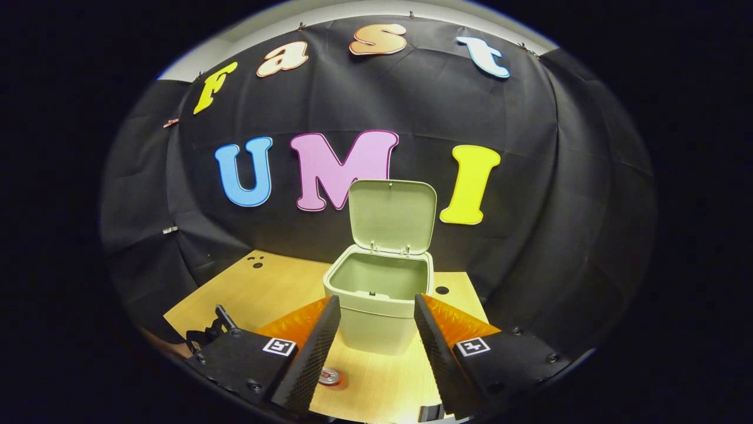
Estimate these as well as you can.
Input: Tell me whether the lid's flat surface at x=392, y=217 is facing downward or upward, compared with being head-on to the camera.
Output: down
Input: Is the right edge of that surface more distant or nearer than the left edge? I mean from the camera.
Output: nearer
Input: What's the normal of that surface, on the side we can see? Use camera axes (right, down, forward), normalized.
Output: [-0.28, 0.37, -0.89]
